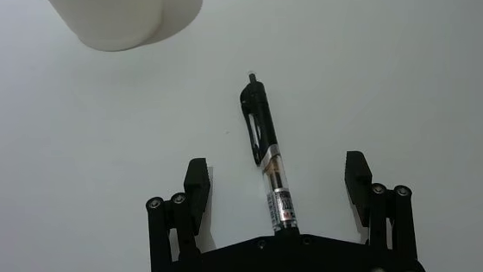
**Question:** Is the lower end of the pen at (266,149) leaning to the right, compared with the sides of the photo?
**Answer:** Yes.

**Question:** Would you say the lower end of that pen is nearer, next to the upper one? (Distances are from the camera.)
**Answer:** Yes.

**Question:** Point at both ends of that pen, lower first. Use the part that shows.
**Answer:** (289,230) and (245,75)

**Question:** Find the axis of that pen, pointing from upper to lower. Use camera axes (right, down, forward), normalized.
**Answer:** [0.22, 0.85, -0.47]

